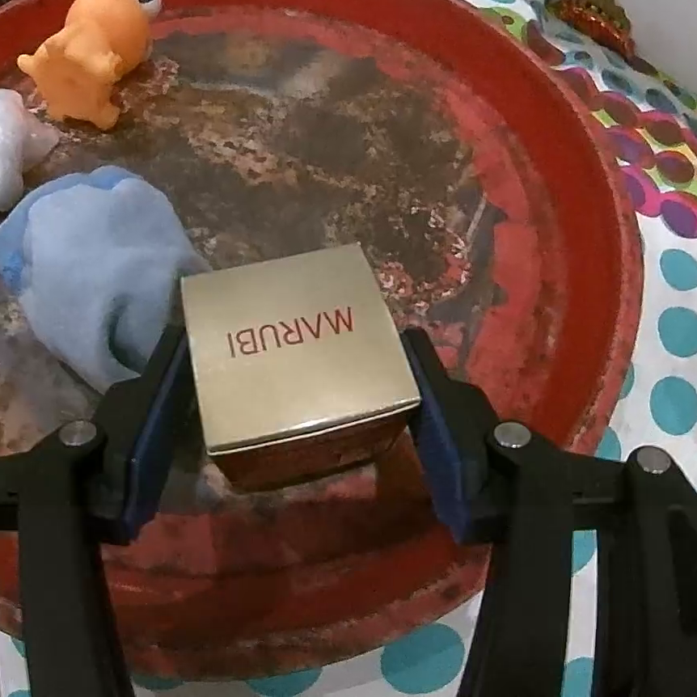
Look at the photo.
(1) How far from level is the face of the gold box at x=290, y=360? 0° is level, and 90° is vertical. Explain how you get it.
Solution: Normal (right, down, forward): x=0.05, y=-0.40, z=-0.91
Up: x=0.12, y=-0.38, z=-0.92
Result: 4°.
